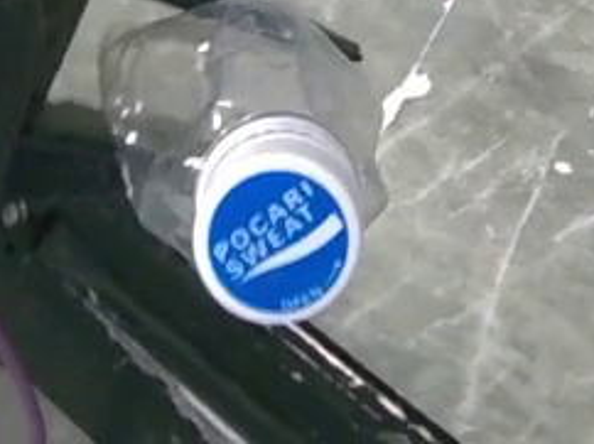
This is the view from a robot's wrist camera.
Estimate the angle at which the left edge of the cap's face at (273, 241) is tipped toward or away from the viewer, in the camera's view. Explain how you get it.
Normal (right, down, forward): (-0.02, 0.24, -0.97)
Result: away from the viewer by 2°
